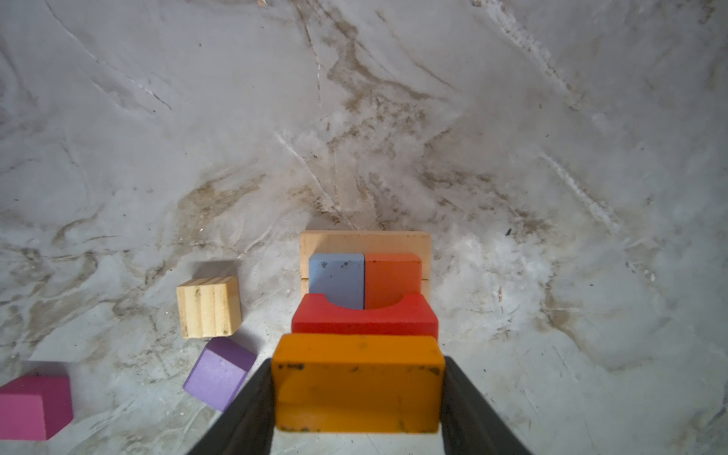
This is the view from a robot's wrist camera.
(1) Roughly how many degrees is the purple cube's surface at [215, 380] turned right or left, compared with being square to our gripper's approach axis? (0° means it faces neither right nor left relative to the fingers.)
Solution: 1° left.
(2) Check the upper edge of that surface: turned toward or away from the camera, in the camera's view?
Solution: Toward the camera.
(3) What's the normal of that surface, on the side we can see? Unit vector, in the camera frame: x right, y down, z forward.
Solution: (0.01, 0.12, -0.99)
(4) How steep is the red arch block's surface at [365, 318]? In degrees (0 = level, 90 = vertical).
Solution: 87°.
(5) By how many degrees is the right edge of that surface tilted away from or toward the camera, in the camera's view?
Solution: 2° away from the camera.
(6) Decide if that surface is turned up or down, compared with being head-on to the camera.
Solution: Up.
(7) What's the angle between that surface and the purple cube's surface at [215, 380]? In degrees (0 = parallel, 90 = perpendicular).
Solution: 87°.
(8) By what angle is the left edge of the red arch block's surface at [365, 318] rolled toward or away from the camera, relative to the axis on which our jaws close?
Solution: 0°.
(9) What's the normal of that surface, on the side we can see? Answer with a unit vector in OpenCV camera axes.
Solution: (0.01, -0.98, -0.18)
